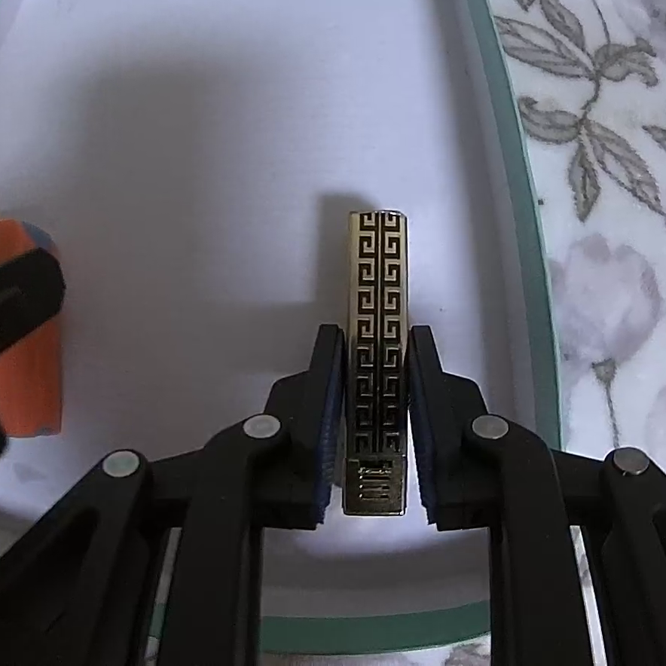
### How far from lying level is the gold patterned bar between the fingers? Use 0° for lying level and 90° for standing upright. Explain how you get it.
Ends: lower (374, 515); upper (379, 211)
Axis, upper to lower (right, down, forward): [-0.04, 1.00, -0.09]
Up: [-0.03, -0.10, -0.99]
Result: 0°

